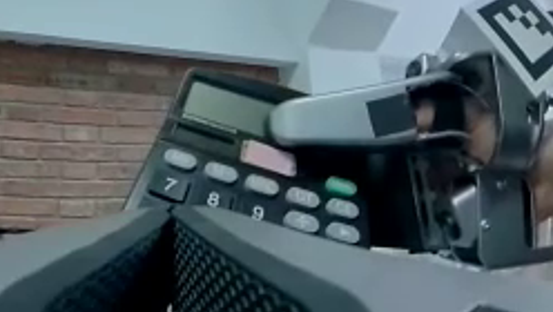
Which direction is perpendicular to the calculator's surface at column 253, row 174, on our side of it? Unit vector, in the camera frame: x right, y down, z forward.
(0.36, -0.49, -0.79)
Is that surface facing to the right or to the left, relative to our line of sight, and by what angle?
21° right.
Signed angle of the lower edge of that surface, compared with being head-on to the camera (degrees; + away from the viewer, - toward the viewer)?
-28
